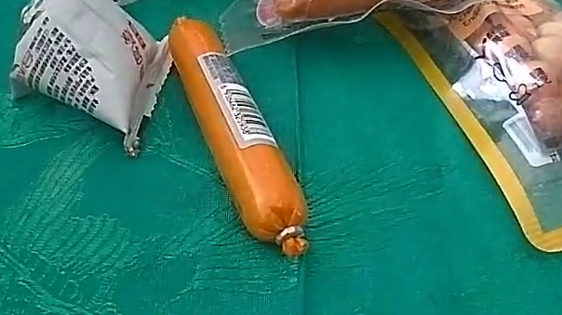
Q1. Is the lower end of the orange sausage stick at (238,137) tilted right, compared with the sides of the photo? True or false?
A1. True.

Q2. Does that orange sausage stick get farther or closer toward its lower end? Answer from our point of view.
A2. Closer.

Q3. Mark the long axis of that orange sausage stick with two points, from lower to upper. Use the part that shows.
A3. (295,257) and (179,18)

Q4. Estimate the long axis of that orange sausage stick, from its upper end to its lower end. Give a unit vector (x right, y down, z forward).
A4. x=0.37, y=0.70, z=-0.61

